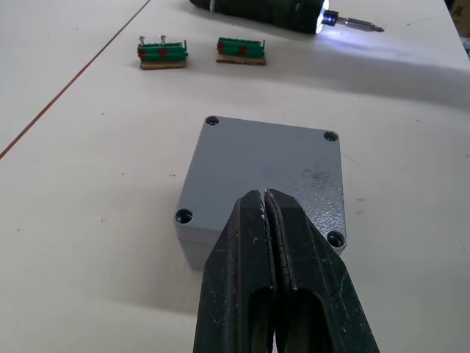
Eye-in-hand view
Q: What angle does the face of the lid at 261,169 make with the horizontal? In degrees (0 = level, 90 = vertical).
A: 3 degrees.
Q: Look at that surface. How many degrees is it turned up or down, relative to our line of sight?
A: Up by 40 degrees.
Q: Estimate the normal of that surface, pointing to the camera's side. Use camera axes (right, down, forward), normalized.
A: [-0.01, -0.62, -0.78]
